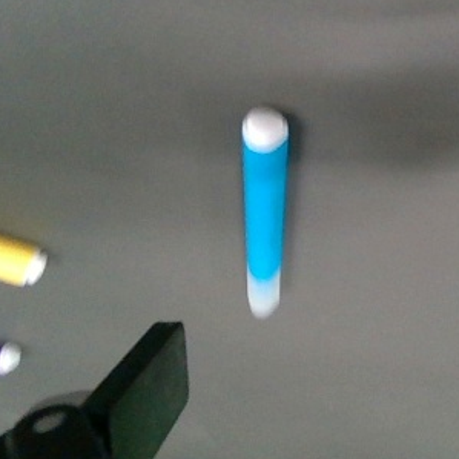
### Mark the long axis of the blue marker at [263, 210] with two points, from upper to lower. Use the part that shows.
[265, 108] and [262, 317]

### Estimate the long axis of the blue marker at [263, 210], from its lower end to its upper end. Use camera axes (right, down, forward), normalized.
[-0.04, -0.54, -0.84]

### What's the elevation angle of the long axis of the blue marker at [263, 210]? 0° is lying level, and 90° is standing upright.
1 deg

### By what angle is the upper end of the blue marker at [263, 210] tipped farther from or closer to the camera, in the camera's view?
closer by 58 deg

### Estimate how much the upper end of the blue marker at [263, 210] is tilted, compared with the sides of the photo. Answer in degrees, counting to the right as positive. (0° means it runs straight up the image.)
1

